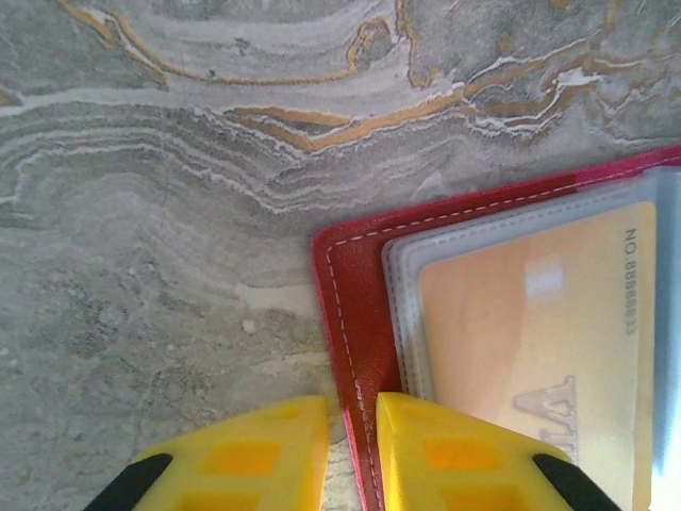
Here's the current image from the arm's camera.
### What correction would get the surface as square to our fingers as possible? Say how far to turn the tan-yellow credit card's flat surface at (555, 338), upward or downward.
turn it 13 degrees downward

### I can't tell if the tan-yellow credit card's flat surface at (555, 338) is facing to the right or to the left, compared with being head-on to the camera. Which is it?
to the right

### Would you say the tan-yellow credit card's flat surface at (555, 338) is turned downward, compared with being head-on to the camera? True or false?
true

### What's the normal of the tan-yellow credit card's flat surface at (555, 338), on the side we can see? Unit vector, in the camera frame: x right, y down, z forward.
[0.24, 0.20, -0.95]

